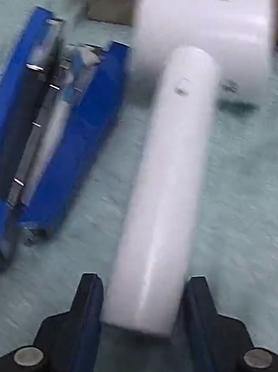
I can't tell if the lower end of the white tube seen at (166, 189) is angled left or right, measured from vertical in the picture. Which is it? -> left
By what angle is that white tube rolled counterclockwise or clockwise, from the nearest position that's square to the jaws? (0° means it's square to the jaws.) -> 14 degrees clockwise
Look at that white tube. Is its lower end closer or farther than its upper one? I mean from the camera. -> closer
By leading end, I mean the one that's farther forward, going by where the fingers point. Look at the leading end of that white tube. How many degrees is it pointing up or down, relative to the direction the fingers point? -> 53 degrees up
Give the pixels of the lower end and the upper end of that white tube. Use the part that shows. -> (137, 331) and (193, 46)
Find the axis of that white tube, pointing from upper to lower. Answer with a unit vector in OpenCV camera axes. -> [-0.21, 0.91, -0.37]
